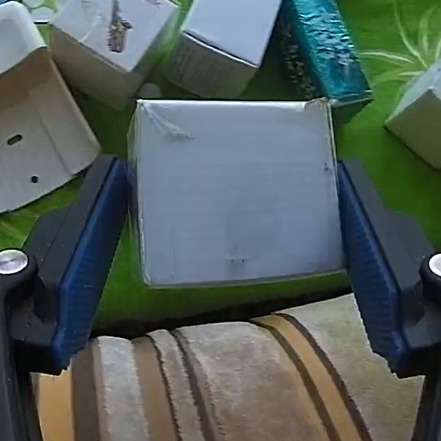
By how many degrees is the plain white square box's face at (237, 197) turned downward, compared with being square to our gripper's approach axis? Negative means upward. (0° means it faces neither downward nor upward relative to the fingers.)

-38

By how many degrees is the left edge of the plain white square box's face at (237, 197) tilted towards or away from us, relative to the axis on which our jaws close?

towards by 12°

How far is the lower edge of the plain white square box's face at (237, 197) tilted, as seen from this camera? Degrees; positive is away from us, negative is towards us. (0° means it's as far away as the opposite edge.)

-5

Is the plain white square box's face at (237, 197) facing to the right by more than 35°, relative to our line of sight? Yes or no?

no

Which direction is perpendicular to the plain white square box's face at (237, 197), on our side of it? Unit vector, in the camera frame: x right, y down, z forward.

(0.21, -0.03, -0.98)

